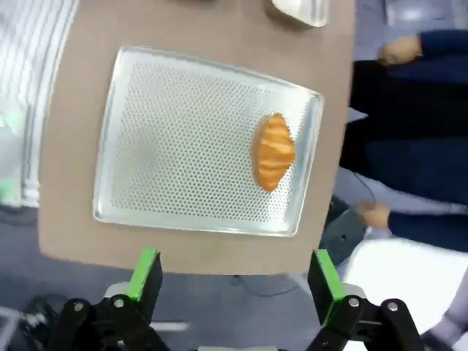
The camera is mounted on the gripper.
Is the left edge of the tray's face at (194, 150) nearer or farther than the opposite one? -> Nearer.
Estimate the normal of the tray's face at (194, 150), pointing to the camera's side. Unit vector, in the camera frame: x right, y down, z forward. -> [0.32, 0.15, -0.93]
